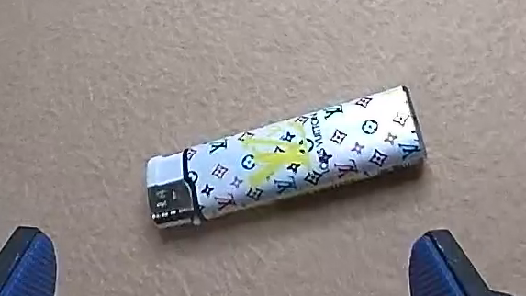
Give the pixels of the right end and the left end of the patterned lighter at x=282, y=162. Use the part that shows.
x=418, y=122 and x=145, y=198
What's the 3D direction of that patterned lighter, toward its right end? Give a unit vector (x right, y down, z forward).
[0.93, -0.26, -0.26]
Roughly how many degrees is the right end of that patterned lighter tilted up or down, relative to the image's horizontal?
15° up.
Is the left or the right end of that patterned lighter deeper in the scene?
The left end.
